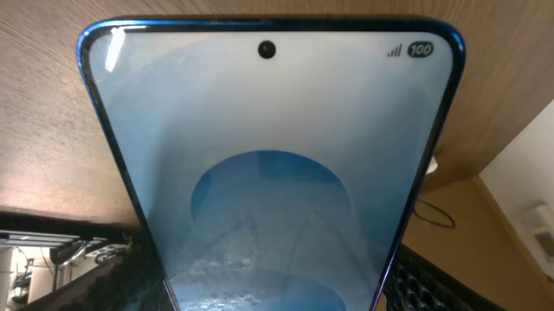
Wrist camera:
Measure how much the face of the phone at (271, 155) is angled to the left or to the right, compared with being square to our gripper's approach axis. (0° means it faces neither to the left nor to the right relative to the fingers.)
1° left.

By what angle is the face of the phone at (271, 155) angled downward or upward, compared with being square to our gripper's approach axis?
4° down.

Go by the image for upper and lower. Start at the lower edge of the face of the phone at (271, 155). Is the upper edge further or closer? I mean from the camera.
Closer.

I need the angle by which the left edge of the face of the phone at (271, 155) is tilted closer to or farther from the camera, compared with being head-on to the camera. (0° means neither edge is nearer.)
2° farther.

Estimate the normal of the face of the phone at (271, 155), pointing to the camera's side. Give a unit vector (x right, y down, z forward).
[-0.02, 0.51, -0.86]

